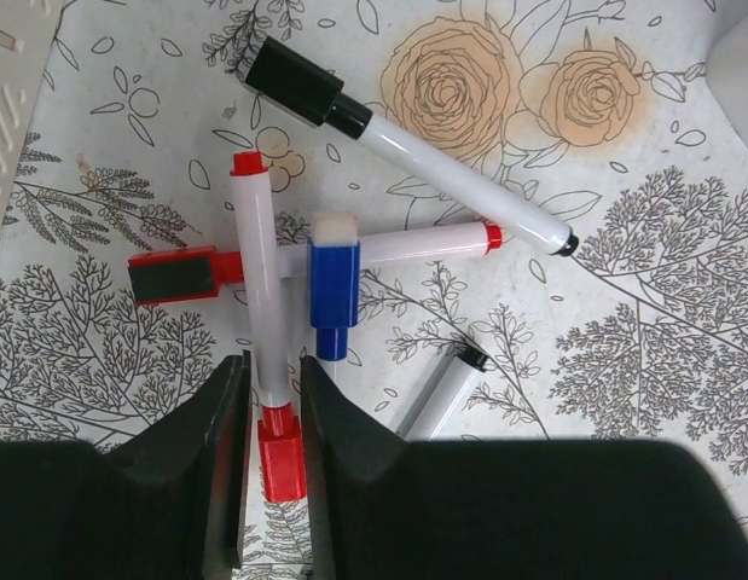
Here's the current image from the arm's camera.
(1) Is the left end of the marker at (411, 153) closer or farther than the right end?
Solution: Closer
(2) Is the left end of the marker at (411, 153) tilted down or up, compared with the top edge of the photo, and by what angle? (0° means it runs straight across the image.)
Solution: 31 deg up
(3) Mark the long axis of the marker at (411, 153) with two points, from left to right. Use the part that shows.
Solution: (254, 59) and (573, 251)
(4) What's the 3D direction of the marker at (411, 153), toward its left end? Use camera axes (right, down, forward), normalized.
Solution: (-0.83, -0.45, -0.34)
